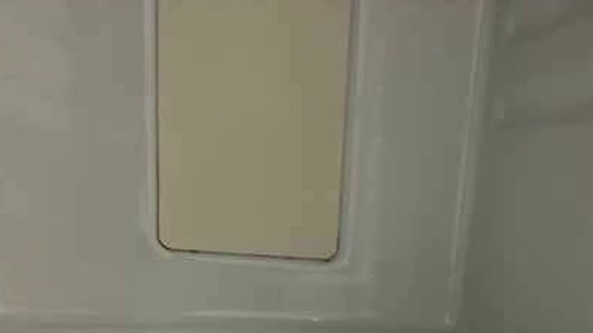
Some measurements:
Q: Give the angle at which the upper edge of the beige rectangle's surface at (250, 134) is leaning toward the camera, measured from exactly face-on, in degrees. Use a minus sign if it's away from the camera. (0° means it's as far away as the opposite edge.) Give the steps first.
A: Normal (right, down, forward): x=0.03, y=0.07, z=-1.00
Result: 2
